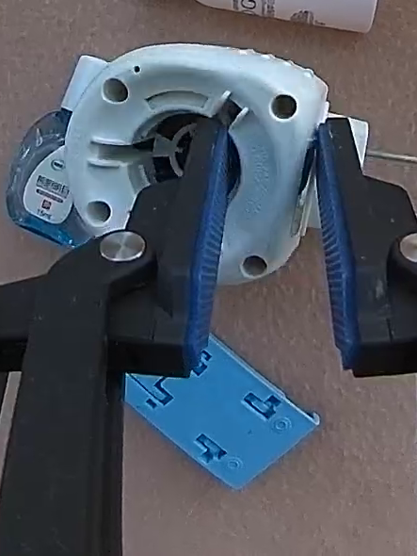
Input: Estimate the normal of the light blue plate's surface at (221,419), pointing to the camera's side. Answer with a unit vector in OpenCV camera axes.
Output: [-0.18, 0.18, -0.97]
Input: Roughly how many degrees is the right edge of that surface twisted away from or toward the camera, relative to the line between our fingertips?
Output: 5° toward the camera.
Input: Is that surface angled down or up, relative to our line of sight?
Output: Down.
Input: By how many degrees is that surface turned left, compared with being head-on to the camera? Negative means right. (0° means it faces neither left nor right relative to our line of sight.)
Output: 10
